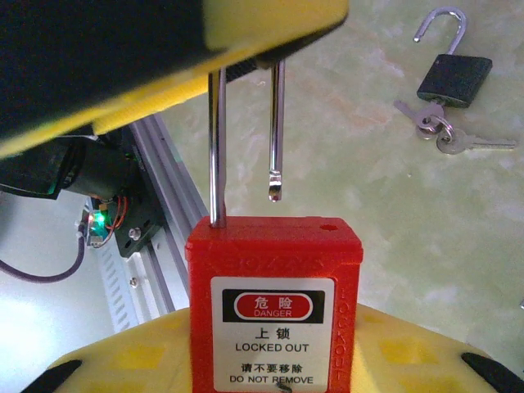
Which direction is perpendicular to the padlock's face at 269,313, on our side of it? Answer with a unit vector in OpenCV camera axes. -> (-0.02, 0.17, -0.98)
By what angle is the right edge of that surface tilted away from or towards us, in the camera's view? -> 0°.
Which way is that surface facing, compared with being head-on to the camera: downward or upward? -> Downward.
